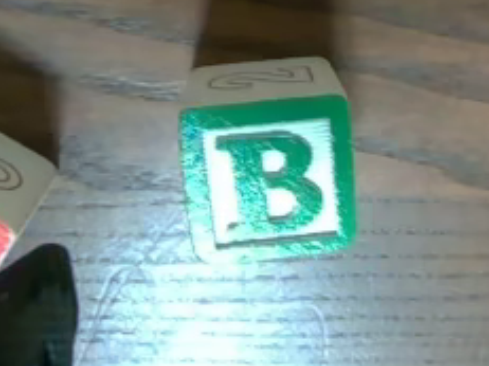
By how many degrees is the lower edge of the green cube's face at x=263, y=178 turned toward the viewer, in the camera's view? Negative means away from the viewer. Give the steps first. Normal (right, down, forward): [0.00, 0.40, -0.92]
Result: -23
